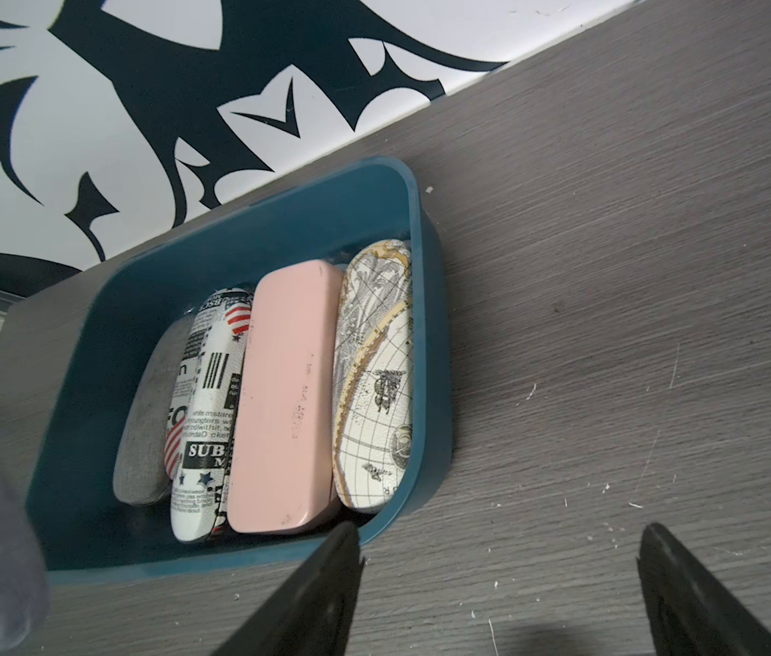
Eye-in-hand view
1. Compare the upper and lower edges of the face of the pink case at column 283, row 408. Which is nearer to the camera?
Lower.
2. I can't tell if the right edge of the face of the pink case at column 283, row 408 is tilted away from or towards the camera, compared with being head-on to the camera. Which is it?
Towards.
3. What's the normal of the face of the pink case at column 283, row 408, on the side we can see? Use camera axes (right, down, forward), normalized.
x=-0.59, y=-0.27, z=-0.76
